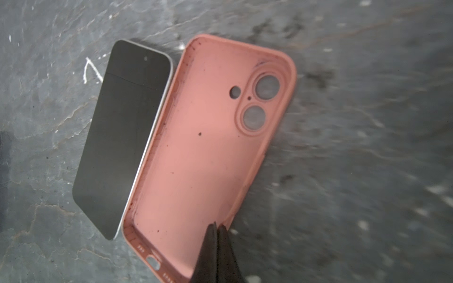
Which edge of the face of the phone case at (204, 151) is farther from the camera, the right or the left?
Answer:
The left edge
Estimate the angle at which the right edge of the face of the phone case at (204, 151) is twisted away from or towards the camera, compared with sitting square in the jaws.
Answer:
Towards the camera by 23 deg
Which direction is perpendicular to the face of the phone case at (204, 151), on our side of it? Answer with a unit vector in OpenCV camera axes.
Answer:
[-0.32, -0.03, -0.95]
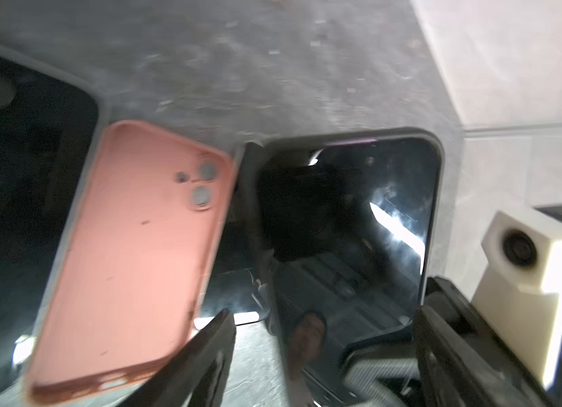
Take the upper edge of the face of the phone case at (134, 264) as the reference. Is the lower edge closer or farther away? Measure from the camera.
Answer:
Farther away
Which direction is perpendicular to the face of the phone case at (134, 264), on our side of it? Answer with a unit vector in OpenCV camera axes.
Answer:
[0.58, 0.13, -0.80]
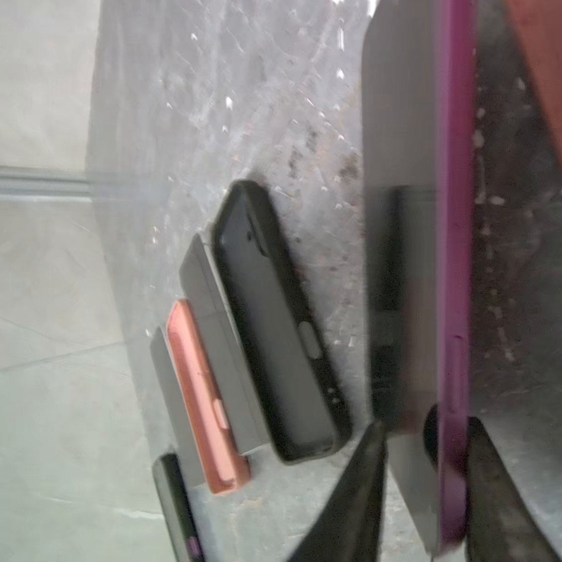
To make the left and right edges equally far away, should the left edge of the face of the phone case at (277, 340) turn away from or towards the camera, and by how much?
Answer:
Turn it towards the camera by 62 deg
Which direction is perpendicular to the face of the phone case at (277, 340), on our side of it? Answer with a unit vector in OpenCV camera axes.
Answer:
[-0.86, 0.14, -0.49]
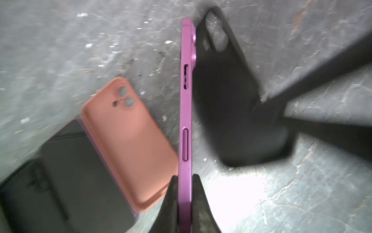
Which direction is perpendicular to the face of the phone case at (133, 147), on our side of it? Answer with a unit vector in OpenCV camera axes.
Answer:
[-0.08, -0.10, -0.99]
